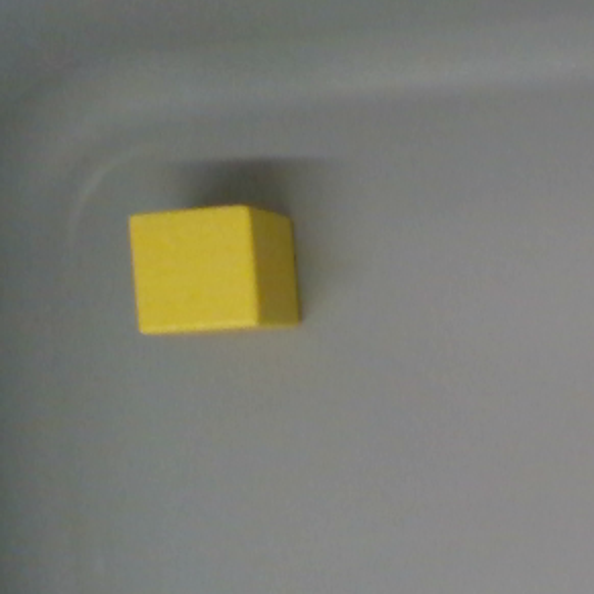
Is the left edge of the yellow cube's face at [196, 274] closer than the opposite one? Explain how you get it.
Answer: Normal (right, down, forward): x=-0.32, y=-0.06, z=-0.95
Result: No.
